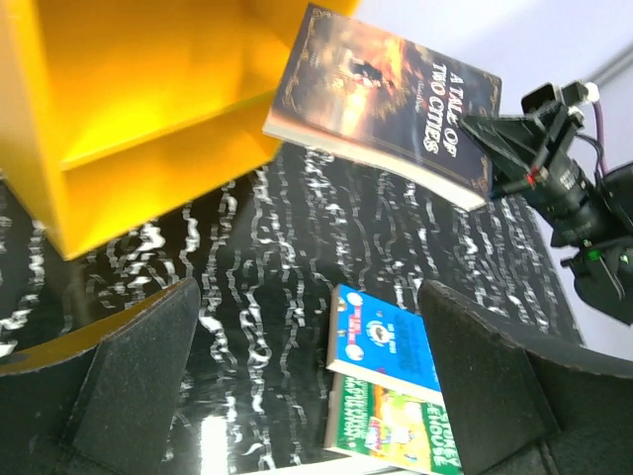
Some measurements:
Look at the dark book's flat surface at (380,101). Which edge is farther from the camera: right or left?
The right edge.
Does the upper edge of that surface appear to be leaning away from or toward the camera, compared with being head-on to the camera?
Away from the camera.
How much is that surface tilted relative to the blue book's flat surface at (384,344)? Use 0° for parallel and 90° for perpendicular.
26 degrees.
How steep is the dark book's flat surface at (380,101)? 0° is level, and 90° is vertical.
12 degrees.
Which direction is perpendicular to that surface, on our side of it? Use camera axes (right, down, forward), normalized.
x=0.25, y=-0.36, z=-0.90
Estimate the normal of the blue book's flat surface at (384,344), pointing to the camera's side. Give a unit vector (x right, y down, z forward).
x=0.45, y=-0.64, z=-0.62
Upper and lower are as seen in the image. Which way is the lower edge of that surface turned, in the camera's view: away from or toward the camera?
Toward the camera.
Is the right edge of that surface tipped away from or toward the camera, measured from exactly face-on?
Away from the camera.
